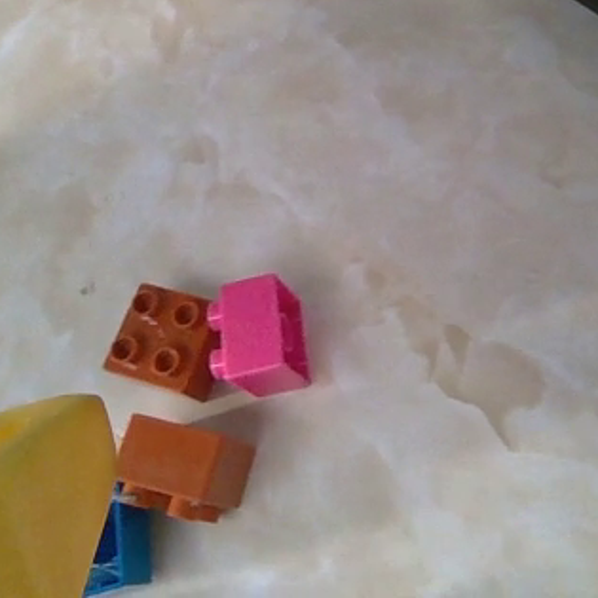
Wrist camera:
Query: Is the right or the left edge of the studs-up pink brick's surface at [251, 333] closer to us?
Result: The right edge.
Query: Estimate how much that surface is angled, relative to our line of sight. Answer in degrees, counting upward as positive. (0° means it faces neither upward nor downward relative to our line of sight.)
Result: 16
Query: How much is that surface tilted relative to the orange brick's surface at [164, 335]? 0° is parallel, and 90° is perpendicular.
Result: 0°.
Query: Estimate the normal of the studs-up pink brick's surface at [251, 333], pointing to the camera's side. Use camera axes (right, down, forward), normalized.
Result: (-0.26, -0.30, -0.92)
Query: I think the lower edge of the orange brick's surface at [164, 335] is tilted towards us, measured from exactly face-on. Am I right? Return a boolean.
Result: True
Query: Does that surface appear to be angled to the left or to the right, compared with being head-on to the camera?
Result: To the left.
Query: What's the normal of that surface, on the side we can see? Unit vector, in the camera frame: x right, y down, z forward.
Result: (-0.26, -0.30, -0.92)
